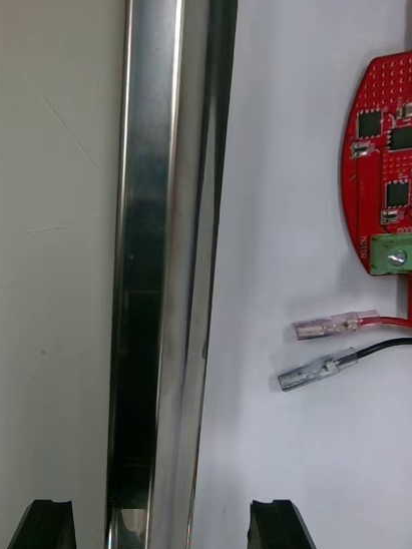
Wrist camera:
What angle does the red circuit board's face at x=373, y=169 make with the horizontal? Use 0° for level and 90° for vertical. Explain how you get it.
Normal (right, down, forward): x=0.03, y=0.10, z=-0.99
Up: x=0.02, y=0.12, z=-0.99
Result: 1 degree.
